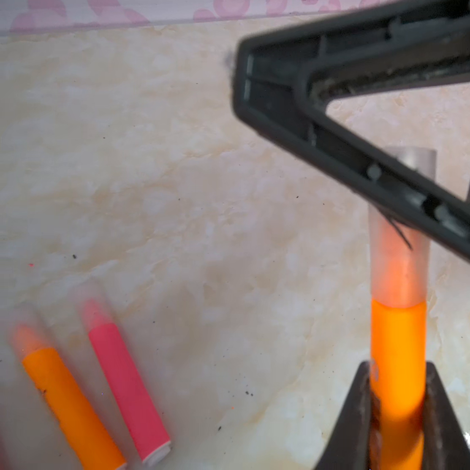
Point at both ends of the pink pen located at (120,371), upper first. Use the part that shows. (80,283) and (160,460)
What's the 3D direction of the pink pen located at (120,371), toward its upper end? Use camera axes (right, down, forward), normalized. [-0.46, -0.71, 0.53]
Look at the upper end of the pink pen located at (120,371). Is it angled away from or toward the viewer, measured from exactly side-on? away
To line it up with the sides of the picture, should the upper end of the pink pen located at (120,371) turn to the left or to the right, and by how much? turn it 24 degrees right
